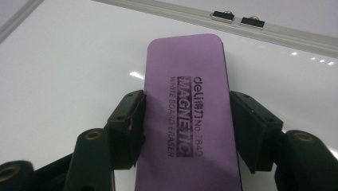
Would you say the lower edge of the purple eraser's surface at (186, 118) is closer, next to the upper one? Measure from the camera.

yes

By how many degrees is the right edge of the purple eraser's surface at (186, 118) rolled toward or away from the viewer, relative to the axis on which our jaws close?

toward by 9 degrees

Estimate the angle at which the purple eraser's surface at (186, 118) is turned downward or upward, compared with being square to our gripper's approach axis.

up by 37 degrees

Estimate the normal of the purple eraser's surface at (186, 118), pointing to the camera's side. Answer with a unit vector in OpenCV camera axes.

[-0.15, -0.34, -0.93]

